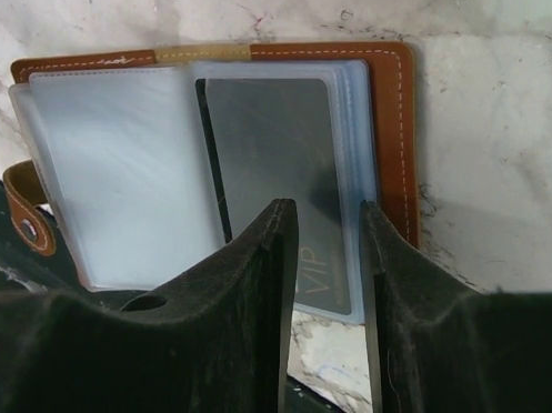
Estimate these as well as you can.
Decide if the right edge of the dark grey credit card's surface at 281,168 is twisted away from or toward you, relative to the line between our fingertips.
Toward.
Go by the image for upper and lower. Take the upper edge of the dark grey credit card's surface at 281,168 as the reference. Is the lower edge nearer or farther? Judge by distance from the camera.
Farther.
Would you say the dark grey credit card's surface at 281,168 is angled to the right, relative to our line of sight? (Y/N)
N
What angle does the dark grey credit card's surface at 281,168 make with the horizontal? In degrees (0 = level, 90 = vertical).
3 degrees.
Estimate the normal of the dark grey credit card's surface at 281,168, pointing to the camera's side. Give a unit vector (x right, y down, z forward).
(-0.54, 0.45, -0.71)
